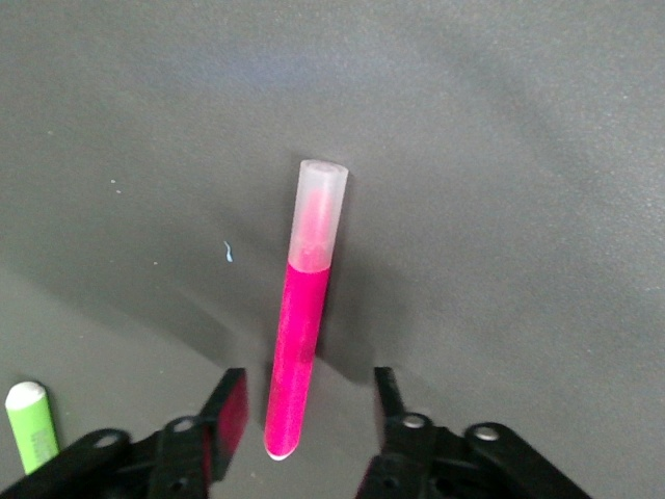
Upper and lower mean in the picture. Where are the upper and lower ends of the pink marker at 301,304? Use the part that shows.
324,162 and 277,460
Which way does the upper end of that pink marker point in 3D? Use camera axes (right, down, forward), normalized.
(0.17, -0.92, -0.36)
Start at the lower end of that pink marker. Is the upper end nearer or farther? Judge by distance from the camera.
Nearer.
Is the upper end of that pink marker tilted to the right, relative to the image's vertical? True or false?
True.
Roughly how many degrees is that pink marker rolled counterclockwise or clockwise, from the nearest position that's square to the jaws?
Clockwise by 11 degrees.
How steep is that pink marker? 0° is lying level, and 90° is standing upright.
3 degrees.
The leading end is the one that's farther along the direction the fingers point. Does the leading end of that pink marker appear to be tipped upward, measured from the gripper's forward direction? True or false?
False.
